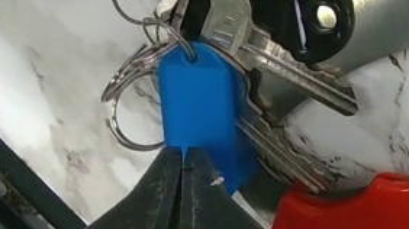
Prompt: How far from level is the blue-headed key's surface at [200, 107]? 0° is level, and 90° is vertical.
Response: 9 degrees

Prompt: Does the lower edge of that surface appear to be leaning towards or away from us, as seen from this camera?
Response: away

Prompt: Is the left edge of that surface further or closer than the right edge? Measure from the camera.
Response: further

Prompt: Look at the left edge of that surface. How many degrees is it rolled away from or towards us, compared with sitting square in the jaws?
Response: away by 19 degrees

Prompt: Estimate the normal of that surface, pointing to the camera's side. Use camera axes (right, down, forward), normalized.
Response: x=-0.32, y=0.30, z=-0.90

